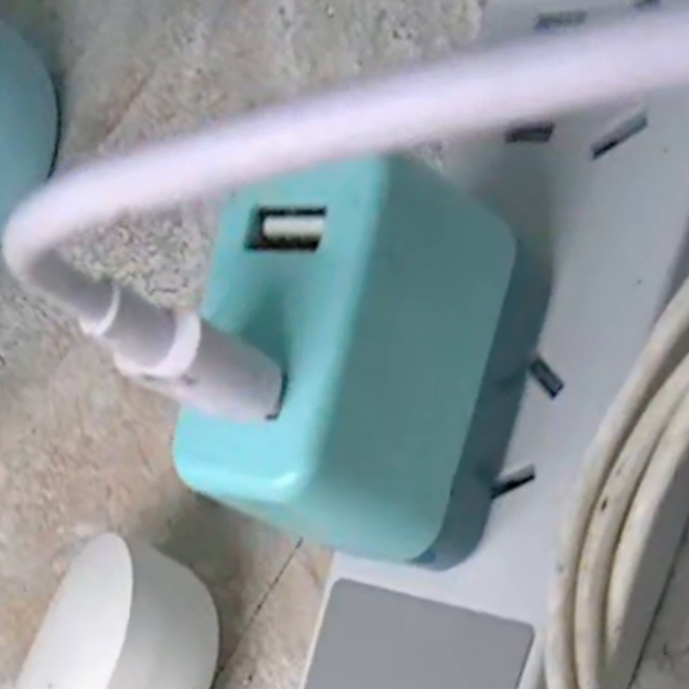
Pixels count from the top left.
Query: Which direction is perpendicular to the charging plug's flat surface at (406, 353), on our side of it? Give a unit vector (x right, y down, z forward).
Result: (0.76, 0.05, -0.65)
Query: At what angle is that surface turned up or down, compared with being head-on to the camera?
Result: 6 degrees down
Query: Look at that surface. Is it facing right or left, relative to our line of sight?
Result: Right
